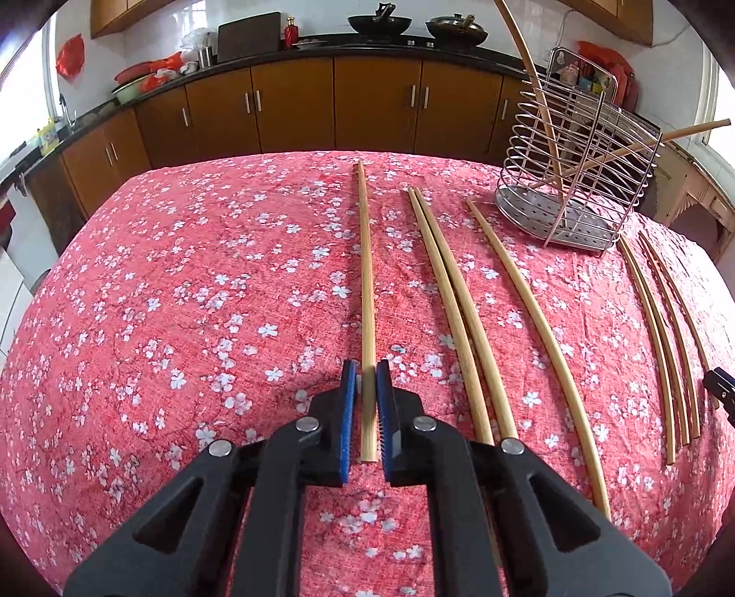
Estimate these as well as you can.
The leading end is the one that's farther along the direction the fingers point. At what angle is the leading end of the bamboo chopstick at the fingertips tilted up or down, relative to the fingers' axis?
up by 35°
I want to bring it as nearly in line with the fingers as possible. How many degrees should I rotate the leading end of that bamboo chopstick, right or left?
turn it right by 1°
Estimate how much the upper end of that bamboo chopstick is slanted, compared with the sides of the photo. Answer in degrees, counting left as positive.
2
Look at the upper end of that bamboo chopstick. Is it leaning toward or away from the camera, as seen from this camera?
away
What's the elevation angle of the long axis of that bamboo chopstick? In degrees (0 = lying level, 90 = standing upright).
1°
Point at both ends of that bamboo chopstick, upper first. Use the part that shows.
[363, 160] and [371, 461]
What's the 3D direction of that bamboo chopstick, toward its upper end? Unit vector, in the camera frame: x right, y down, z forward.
(-0.02, -0.77, 0.64)
